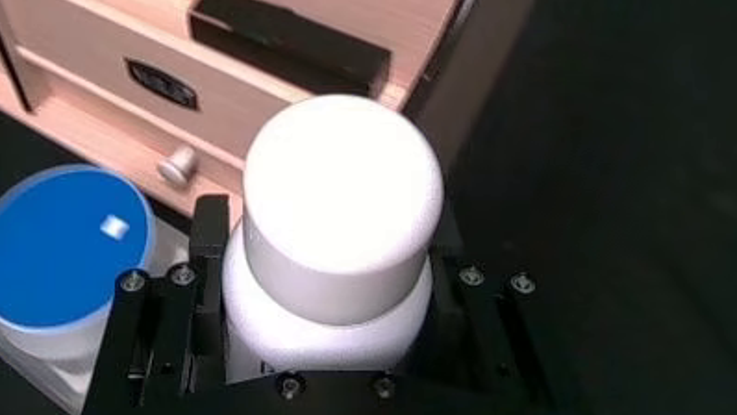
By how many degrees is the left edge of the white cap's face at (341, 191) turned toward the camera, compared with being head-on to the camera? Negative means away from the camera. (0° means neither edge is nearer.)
4

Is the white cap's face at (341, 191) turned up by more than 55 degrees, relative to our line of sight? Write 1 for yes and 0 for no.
0

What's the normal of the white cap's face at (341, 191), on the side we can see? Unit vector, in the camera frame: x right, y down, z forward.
(0.08, -0.54, -0.84)

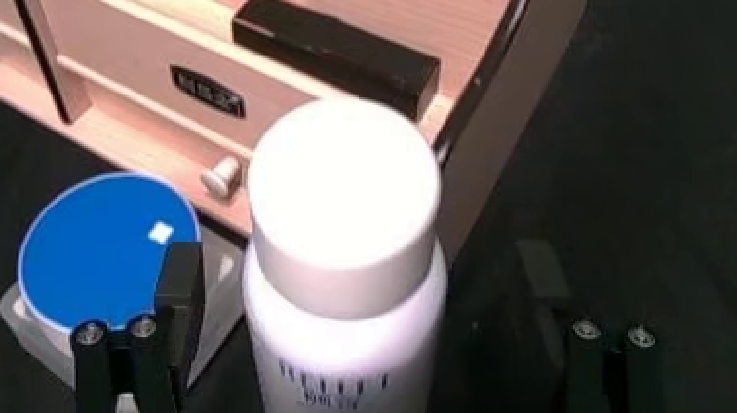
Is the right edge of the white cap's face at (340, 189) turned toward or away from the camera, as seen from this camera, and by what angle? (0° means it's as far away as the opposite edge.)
toward by 2 degrees

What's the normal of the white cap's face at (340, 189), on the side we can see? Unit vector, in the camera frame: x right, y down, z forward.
(0.00, -0.42, -0.91)

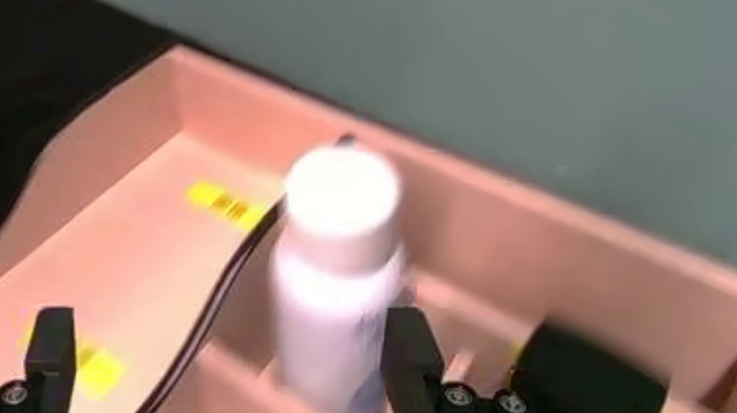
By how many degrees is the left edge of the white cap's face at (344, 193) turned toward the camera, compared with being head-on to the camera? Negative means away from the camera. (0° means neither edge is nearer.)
-1

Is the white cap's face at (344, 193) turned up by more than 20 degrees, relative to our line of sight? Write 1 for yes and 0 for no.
1

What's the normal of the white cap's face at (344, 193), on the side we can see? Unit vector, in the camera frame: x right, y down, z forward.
(0.01, -0.61, -0.80)

